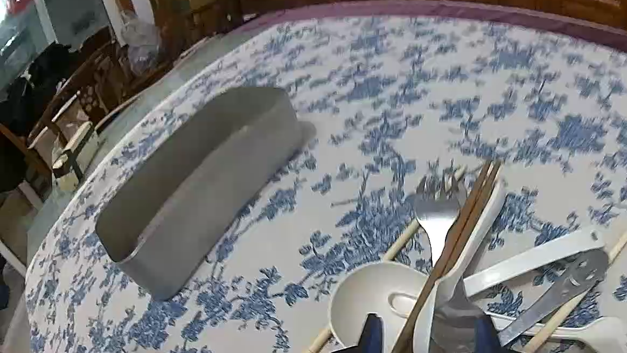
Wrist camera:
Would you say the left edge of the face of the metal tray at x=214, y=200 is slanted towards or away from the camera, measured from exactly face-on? Towards the camera.
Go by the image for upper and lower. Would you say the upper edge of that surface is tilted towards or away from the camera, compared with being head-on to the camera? Towards the camera.
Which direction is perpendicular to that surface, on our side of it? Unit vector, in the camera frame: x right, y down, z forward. [0.73, 0.21, -0.65]
